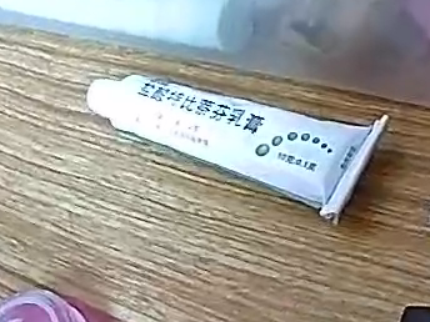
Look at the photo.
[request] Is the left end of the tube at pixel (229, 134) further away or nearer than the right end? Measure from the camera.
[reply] Further away.
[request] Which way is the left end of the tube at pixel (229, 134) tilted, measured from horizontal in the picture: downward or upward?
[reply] Up.
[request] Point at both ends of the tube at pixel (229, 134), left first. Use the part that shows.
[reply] (89, 87) and (370, 180)
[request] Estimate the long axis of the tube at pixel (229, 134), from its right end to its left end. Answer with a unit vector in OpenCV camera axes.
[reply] (-0.77, -0.27, 0.58)
